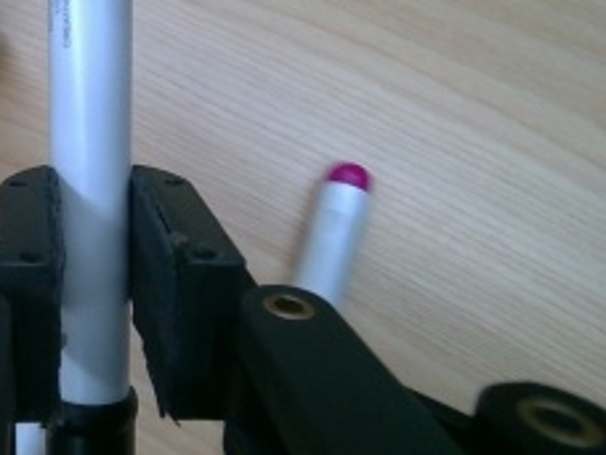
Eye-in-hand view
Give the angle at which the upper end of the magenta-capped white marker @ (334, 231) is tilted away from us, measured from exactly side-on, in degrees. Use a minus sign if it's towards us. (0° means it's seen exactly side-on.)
15

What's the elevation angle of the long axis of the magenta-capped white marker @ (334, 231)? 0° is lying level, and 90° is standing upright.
1 deg

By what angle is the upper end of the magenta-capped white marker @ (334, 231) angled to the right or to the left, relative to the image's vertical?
16 deg to the right

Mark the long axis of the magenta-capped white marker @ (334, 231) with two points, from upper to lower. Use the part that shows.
(353, 163) and (315, 299)

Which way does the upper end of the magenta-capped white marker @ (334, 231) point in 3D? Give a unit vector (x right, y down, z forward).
(0.27, -0.93, 0.25)

